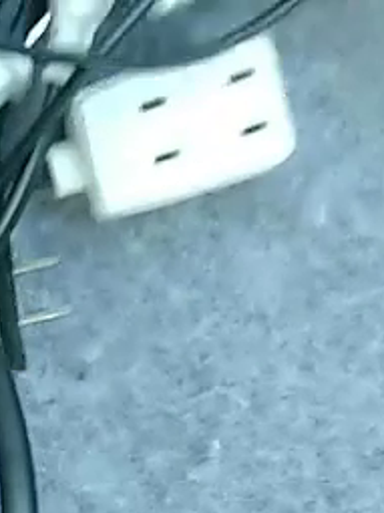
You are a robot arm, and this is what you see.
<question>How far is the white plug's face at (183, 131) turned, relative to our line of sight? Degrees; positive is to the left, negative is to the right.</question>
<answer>-13</answer>
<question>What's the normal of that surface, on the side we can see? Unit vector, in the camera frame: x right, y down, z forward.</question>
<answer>x=0.24, y=-0.03, z=-0.97</answer>
